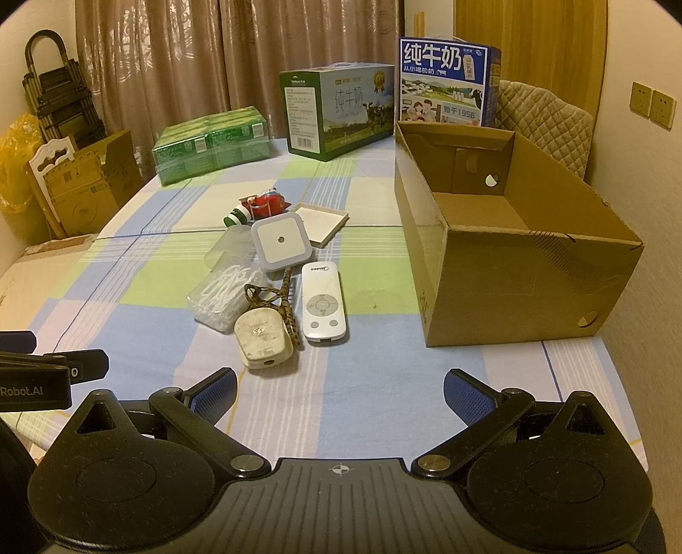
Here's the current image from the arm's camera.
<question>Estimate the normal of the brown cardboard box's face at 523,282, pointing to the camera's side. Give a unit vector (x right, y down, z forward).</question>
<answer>(-0.05, 0.65, -0.76)</answer>
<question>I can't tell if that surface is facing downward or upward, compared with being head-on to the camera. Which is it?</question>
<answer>Down.</answer>
